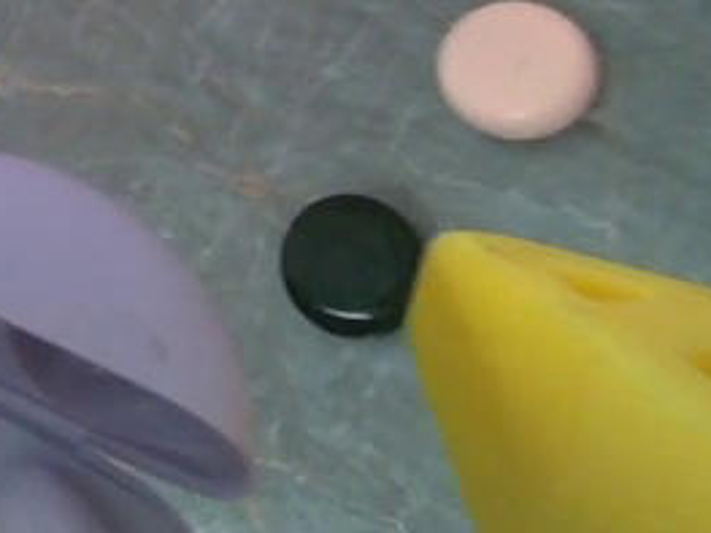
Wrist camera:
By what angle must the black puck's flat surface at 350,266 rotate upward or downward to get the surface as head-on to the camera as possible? turn it down by 15 deg
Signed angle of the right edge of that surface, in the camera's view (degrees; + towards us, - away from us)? 17
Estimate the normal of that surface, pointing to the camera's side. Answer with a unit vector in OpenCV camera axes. (-0.29, -0.24, -0.93)
